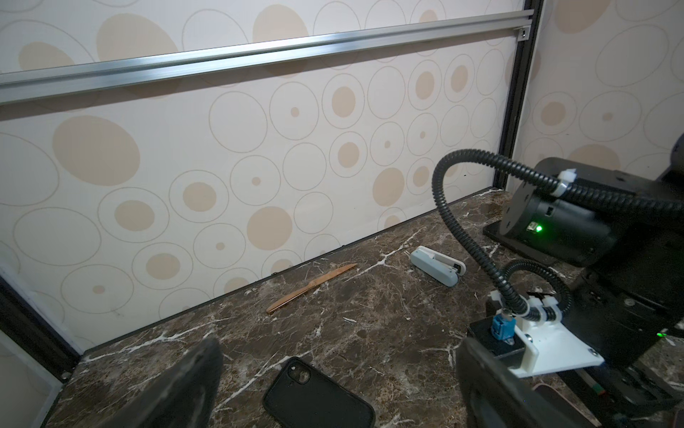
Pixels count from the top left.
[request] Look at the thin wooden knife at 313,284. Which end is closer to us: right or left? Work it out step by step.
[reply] Ends: right 356,261; left 266,310
Axis, left to right (right, down, forward): (0.85, -0.34, 0.41)
Result: the left end
